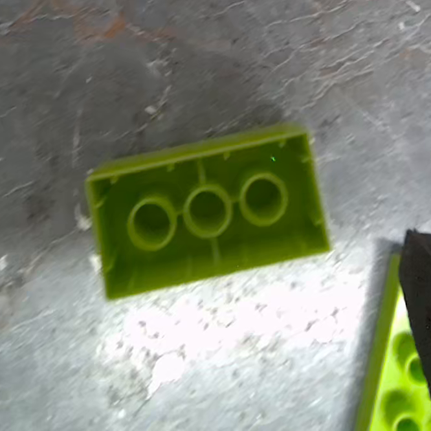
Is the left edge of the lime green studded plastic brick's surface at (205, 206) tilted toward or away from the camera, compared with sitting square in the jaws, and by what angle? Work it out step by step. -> Normal (right, down, forward): (0.04, 0.19, -0.98)
Line between the fingertips: (1.00, -0.02, 0.05)
Result: 0 deg.
